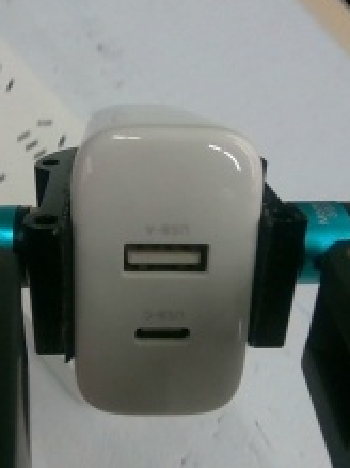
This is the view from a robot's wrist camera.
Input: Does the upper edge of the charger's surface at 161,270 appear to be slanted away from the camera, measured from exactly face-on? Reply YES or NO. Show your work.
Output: Normal (right, down, forward): x=0.13, y=0.28, z=-0.95
Result: NO
